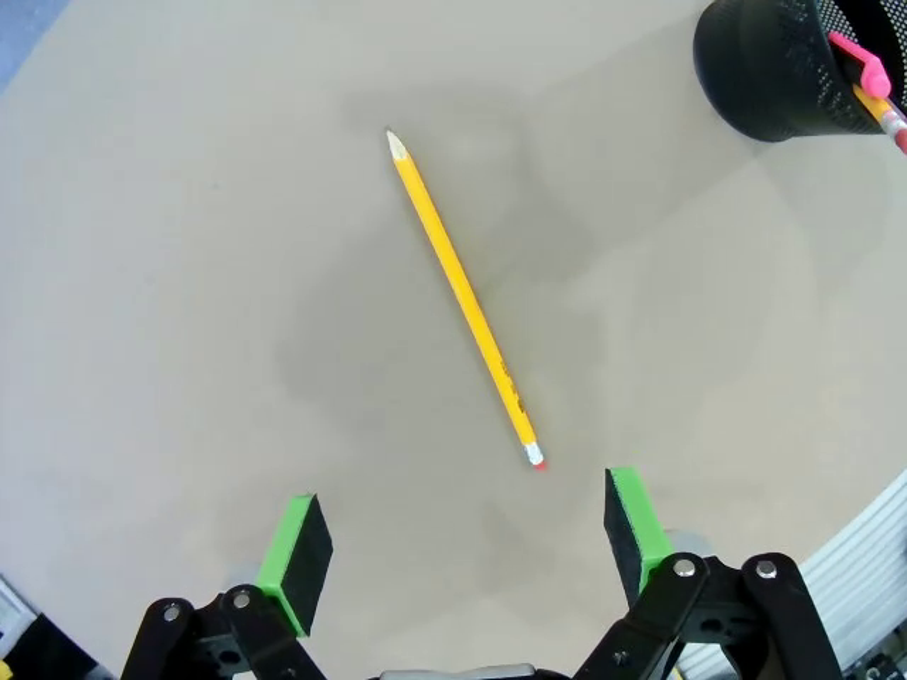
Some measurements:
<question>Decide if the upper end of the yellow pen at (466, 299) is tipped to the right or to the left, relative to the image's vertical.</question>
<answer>Left</answer>
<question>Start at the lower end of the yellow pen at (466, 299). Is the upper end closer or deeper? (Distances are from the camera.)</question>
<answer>Closer</answer>
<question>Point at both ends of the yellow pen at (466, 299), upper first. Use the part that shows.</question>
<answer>(388, 130) and (542, 470)</answer>
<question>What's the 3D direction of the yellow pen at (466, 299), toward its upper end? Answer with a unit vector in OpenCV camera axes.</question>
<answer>[-0.41, -0.87, -0.26]</answer>
